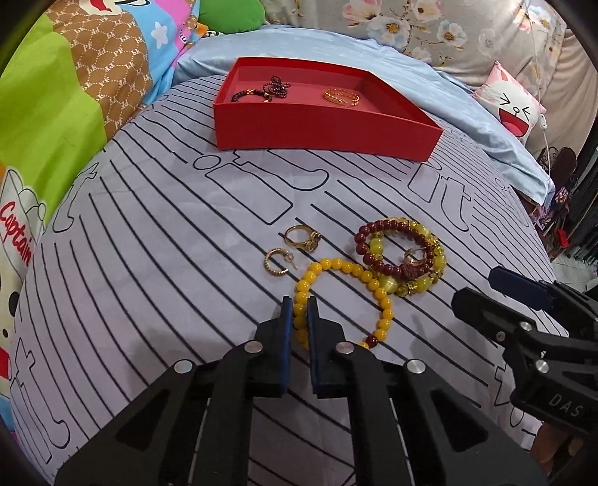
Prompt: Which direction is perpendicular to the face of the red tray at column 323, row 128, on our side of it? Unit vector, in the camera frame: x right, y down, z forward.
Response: (0.13, 0.85, -0.50)

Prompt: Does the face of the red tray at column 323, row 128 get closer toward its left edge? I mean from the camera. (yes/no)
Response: yes

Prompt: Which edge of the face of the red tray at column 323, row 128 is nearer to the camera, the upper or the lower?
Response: upper

